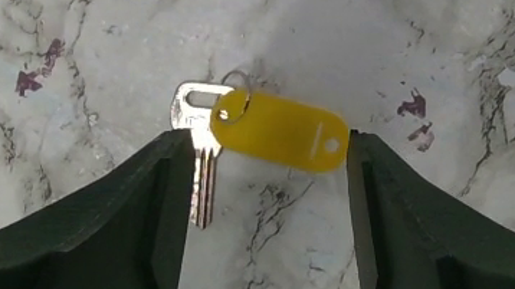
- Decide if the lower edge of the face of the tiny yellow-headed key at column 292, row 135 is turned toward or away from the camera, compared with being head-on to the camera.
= away from the camera
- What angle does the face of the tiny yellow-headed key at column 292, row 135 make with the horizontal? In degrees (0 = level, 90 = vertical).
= 6°
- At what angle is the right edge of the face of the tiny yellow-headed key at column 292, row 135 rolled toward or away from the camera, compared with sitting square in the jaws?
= away from the camera by 2°
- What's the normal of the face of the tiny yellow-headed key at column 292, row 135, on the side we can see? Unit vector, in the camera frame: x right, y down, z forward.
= [-0.02, 0.33, -0.94]
